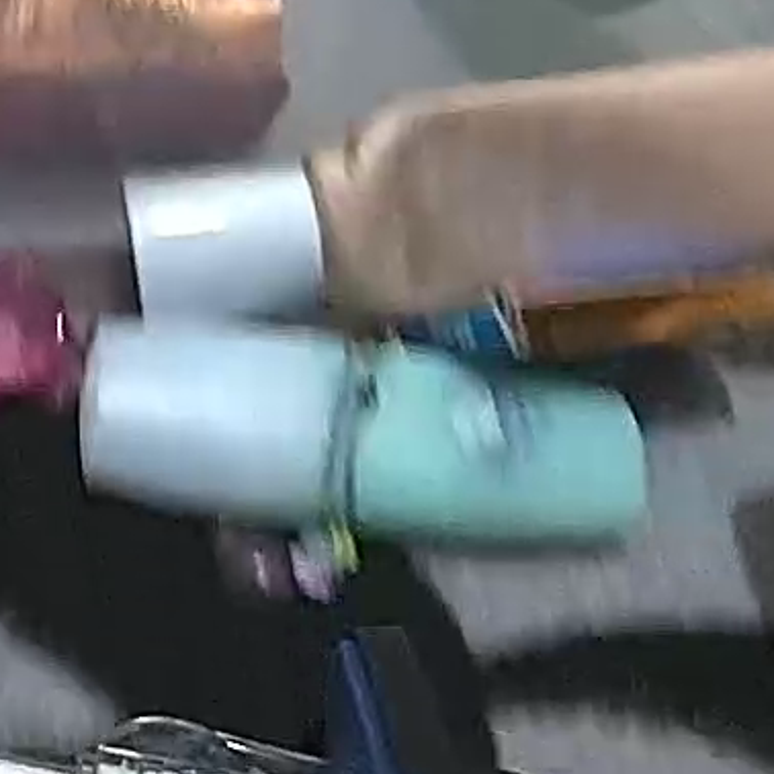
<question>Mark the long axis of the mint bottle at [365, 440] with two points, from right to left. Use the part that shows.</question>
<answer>[650, 475] and [80, 404]</answer>
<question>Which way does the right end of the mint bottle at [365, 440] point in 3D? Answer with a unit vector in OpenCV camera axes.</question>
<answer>[0.94, 0.13, 0.31]</answer>
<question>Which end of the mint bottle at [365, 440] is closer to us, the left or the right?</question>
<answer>the left end</answer>
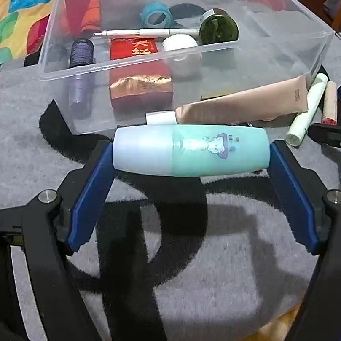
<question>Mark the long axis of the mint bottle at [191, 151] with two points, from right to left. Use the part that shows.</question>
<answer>[269, 147] and [112, 150]</answer>
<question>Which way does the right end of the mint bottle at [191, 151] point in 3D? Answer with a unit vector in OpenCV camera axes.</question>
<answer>[1.00, -0.01, -0.04]</answer>
